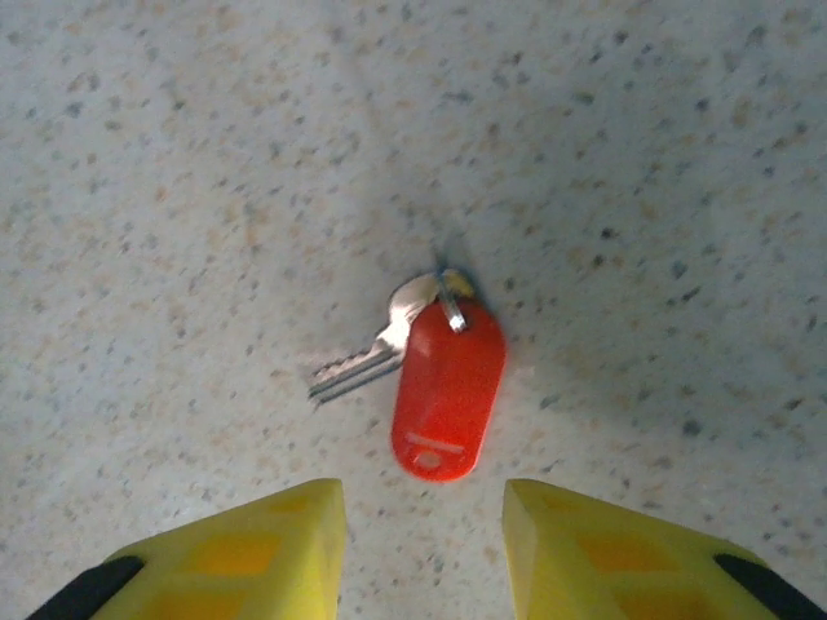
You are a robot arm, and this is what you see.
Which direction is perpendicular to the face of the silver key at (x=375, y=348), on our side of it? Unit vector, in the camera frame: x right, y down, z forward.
[-0.32, 0.34, -0.88]
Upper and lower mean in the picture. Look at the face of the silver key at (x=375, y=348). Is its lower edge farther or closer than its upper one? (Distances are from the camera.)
Farther
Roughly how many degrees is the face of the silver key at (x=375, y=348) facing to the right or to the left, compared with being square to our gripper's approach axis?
18° left
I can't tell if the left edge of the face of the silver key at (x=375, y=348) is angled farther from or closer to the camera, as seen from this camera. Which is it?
Farther
